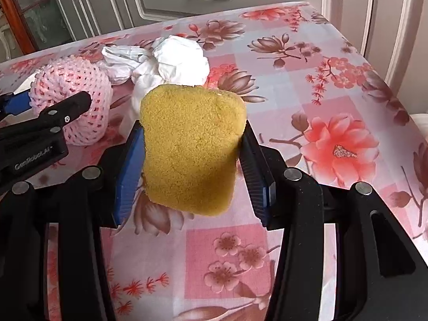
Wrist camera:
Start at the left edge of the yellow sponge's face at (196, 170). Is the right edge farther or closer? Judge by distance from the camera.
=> Closer.
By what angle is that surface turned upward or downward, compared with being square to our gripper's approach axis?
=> 2° up.
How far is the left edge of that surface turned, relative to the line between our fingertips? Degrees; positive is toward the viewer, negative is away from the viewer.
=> -10
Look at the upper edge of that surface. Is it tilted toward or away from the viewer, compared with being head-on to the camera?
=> Toward.
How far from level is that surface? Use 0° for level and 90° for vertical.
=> 67°.
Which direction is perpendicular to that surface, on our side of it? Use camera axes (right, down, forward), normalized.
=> [-0.09, 0.56, -0.82]
